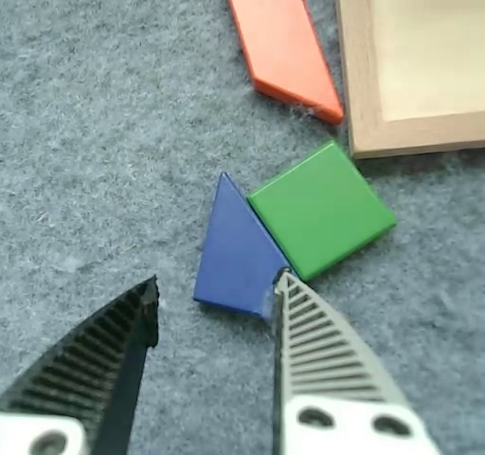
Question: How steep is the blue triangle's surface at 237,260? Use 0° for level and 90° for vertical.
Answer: 1°.

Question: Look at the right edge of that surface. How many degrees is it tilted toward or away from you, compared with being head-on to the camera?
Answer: Toward by 8°.

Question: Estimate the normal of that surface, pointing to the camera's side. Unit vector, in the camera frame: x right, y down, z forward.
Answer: x=-0.12, y=-0.15, z=-0.98

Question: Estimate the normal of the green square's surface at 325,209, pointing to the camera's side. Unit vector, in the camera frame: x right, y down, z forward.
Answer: x=-0.07, y=-0.16, z=-0.98

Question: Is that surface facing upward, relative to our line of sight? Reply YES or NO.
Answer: YES

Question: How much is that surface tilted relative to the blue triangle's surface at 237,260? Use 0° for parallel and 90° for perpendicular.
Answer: 3°.

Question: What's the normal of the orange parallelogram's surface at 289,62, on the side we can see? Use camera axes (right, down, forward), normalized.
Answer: x=-0.06, y=-0.16, z=-0.98

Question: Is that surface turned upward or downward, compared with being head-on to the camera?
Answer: Up.

